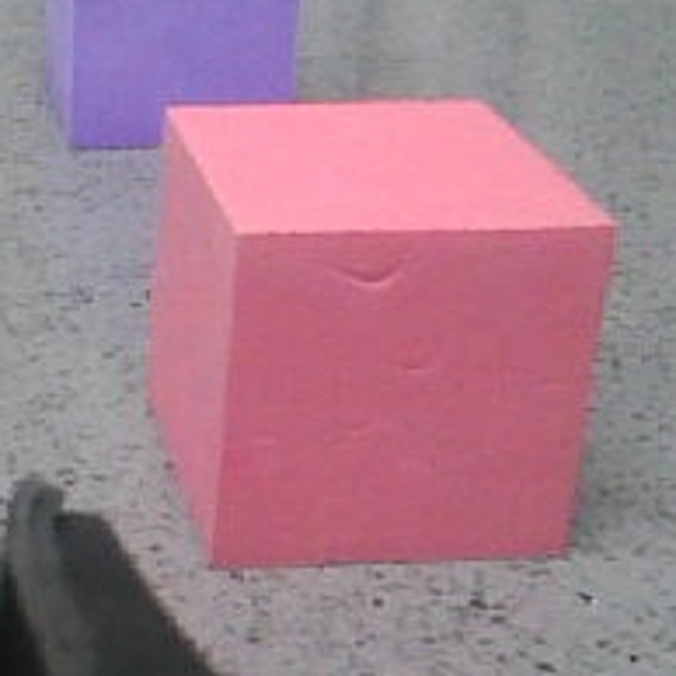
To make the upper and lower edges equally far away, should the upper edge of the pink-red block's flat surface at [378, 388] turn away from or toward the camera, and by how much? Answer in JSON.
{"turn": "away", "degrees": 28}
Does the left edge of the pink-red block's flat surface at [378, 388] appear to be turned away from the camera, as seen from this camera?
No.
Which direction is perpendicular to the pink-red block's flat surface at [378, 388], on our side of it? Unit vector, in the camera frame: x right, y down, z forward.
[0.23, 0.43, -0.87]
